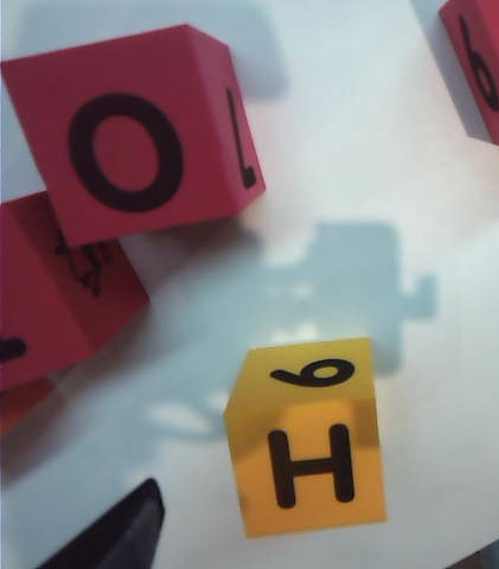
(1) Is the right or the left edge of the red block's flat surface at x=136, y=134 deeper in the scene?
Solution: the left edge
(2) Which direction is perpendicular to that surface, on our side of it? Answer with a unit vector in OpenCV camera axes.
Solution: (-0.18, 0.29, -0.94)
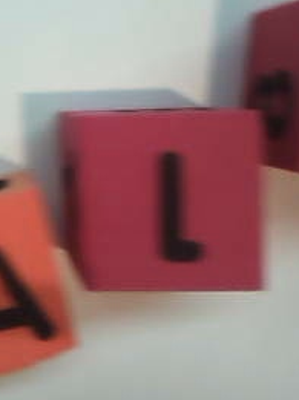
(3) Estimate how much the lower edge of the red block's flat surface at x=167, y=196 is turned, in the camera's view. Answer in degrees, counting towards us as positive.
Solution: -8
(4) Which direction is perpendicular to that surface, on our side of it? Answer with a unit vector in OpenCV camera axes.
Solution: (0.20, 0.15, -0.97)
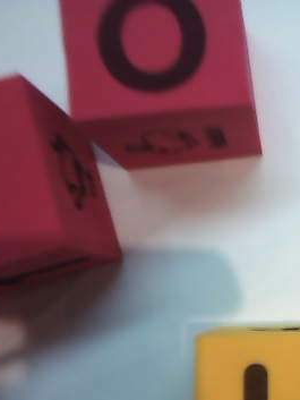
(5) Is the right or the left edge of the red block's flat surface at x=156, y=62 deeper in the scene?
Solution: the left edge
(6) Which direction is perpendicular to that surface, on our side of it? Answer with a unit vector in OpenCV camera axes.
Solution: (-0.26, -0.24, -0.94)
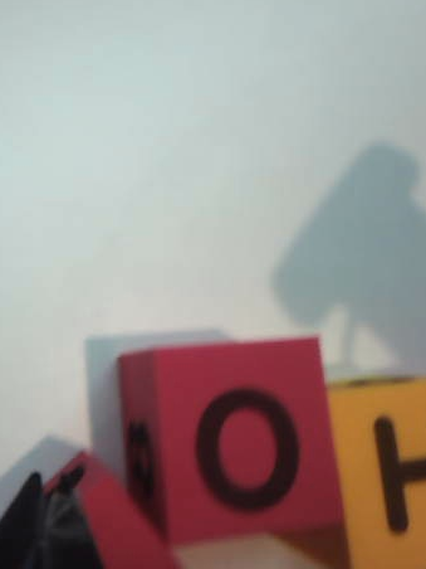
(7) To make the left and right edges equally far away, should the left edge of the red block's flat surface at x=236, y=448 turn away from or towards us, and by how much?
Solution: turn it 22° away from us
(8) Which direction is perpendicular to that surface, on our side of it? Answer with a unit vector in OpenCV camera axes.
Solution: (0.34, -0.18, -0.92)
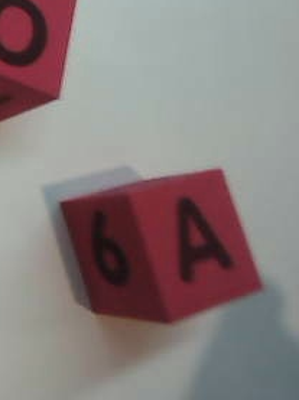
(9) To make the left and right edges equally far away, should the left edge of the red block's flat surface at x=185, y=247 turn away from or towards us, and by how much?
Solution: turn it 42° away from us
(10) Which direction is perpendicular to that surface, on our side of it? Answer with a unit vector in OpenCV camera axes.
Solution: (0.63, -0.12, -0.77)
